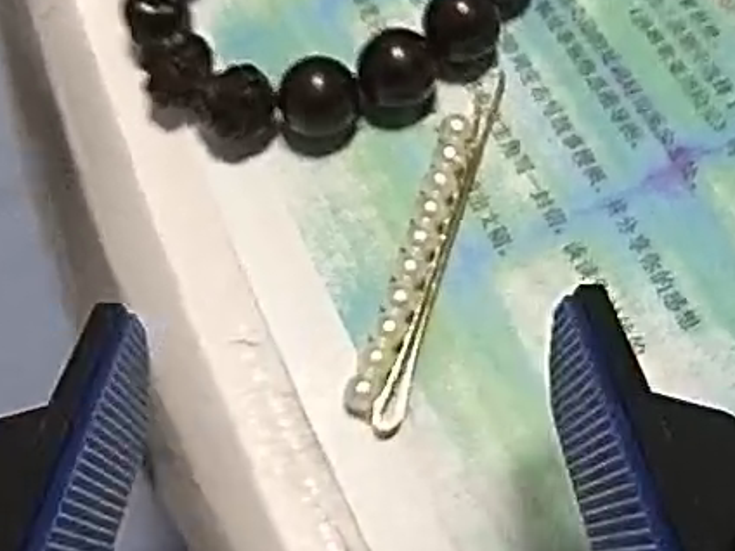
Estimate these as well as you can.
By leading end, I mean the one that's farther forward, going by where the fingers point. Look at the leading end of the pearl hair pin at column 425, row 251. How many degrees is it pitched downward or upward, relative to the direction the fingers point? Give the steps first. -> Ends: upper column 485, row 68; lower column 363, row 432
Axis, lower to upper (right, down, forward): (0.31, -0.87, 0.39)
Fingers: (-0.02, -0.45, 0.89)
Result: up by 40 degrees
